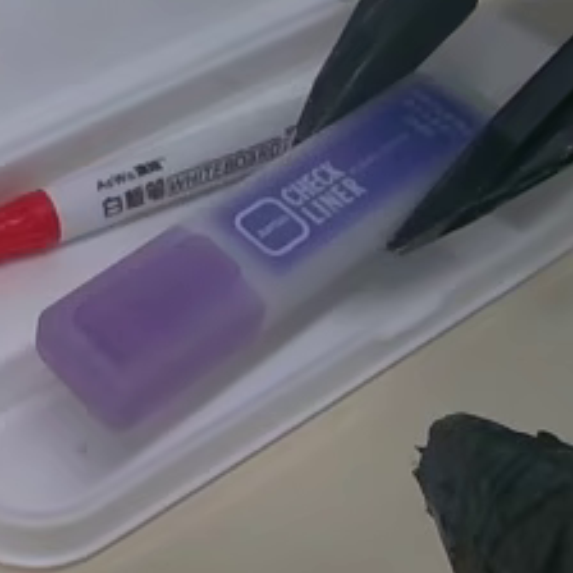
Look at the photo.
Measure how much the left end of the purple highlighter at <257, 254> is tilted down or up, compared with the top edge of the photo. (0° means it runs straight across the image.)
38° down
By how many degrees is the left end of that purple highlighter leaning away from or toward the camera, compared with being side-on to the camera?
31° toward the camera
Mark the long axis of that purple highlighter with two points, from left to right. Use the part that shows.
<71, 397> and <465, 93>
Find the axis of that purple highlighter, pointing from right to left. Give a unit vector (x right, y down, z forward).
x=-0.67, y=0.55, z=-0.50
